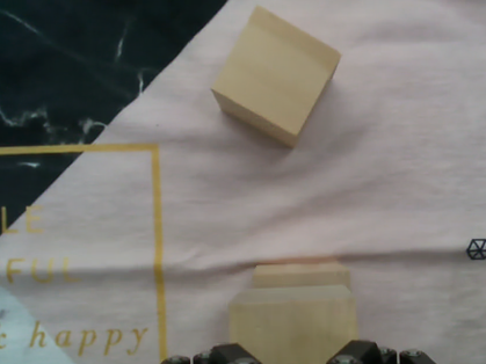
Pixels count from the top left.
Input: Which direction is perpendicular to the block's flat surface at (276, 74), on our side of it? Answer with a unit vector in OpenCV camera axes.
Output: [-0.08, -0.06, -1.00]
